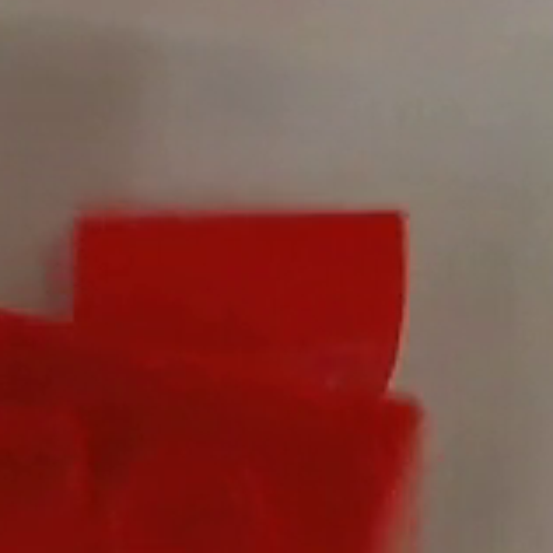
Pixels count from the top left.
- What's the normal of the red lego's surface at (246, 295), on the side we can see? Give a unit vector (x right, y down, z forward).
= x=0.21, y=-0.11, z=-0.97
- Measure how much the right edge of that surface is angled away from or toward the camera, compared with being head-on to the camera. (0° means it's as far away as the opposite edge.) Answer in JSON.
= {"direction": "away", "degrees": 11}
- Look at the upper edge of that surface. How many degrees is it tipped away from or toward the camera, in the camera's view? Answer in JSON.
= {"direction": "away", "degrees": 6}
